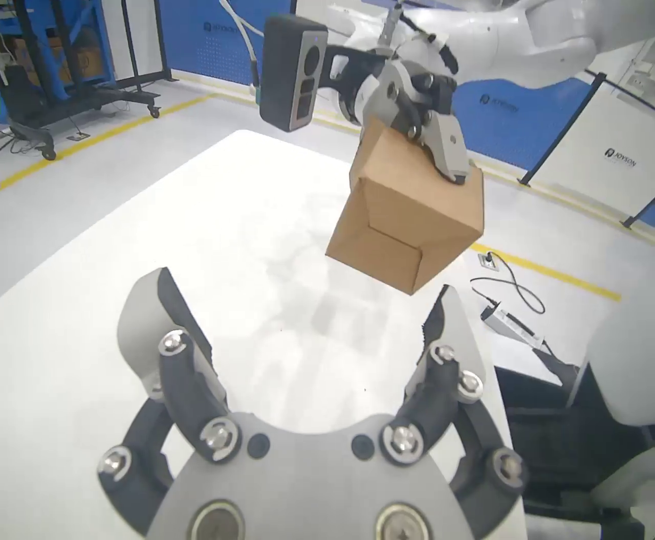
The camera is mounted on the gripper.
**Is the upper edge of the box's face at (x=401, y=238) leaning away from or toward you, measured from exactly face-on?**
Toward

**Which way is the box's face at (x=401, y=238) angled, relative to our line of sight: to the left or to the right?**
Left

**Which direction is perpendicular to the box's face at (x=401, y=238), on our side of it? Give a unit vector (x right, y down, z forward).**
x=-0.39, y=0.73, z=-0.56

